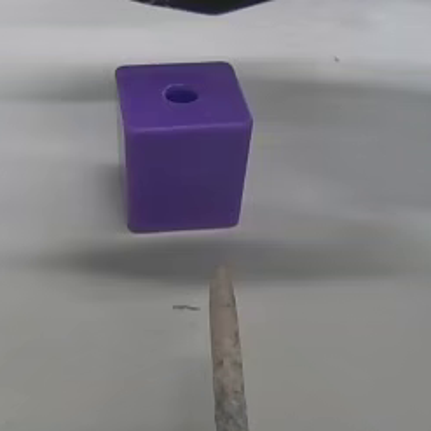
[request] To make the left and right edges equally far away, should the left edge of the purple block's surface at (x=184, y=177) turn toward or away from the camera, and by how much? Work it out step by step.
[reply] Normal (right, down, forward): (0.15, 0.62, -0.77)
Result: Turn it away from the camera by 8°
